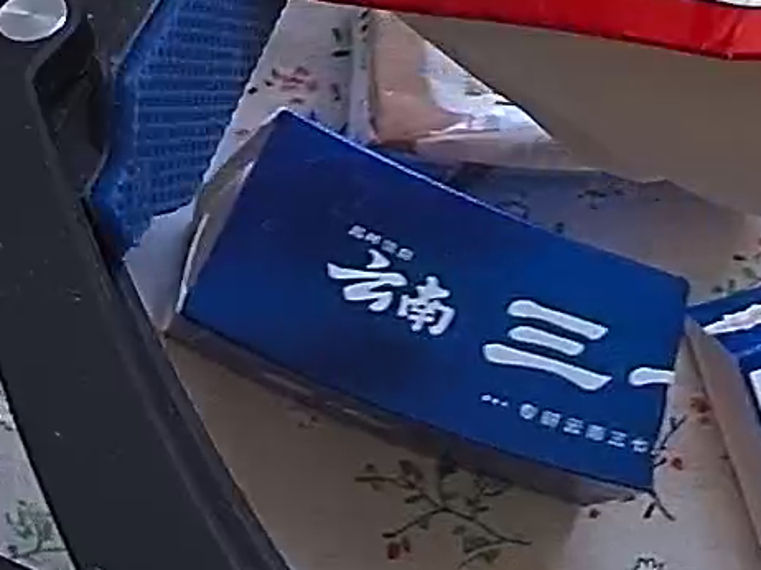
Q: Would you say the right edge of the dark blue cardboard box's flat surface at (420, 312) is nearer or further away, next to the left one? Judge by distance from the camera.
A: Further away.
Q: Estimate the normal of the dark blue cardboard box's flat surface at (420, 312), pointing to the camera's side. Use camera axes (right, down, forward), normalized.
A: [0.20, -0.06, -0.98]
